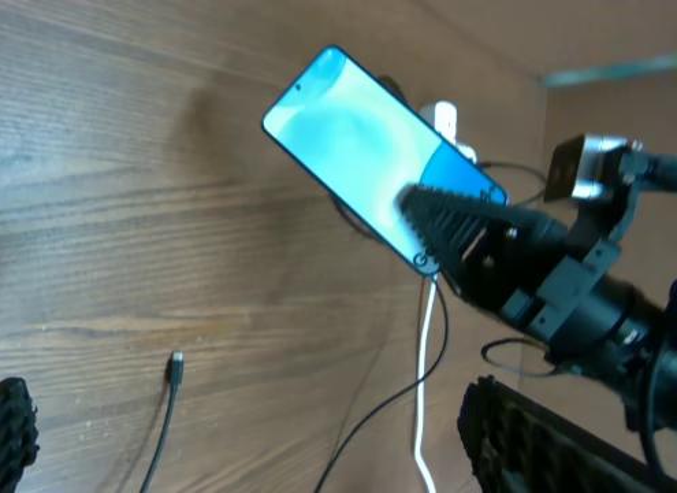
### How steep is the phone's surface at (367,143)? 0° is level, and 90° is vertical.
48 degrees

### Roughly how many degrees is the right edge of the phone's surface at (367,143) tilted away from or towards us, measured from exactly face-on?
away by 6 degrees

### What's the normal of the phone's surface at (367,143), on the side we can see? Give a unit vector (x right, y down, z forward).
(0.05, 0.00, -1.00)

